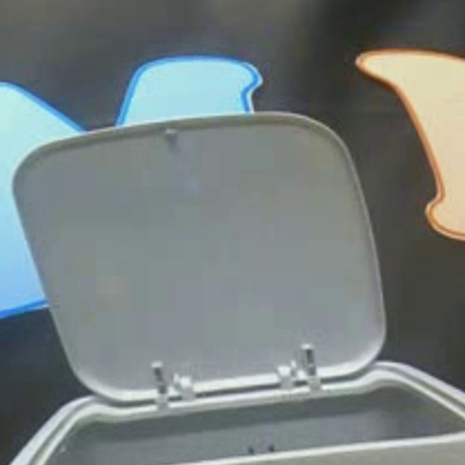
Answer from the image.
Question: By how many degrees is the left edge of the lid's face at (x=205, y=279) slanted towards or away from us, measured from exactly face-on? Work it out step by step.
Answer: Normal (right, down, forward): [0.09, -0.02, -1.00]
Result: Towards by 3°

